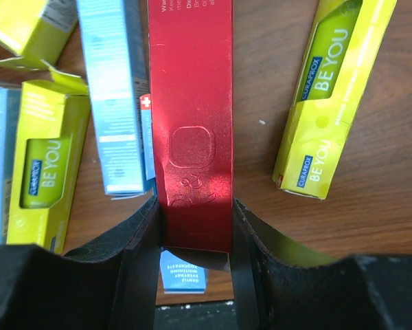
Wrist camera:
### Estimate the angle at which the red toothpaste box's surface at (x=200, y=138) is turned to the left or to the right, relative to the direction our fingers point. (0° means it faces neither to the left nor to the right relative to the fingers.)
To the left by 13°.

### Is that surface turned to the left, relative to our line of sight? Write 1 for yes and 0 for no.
1

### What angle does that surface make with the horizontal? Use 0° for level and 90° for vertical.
5°.

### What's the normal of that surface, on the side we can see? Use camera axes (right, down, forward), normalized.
[-0.15, 0.15, -0.98]

